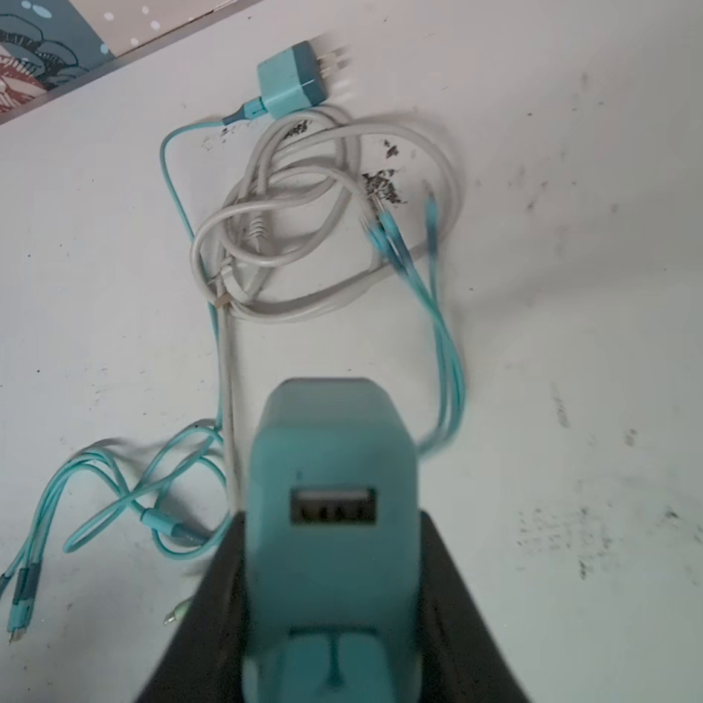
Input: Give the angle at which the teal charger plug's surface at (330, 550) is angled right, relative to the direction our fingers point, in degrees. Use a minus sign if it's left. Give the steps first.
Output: Normal (right, down, forward): (0.03, 0.07, -1.00)
Fingers: (-0.04, -0.61, 0.79)
Result: -1
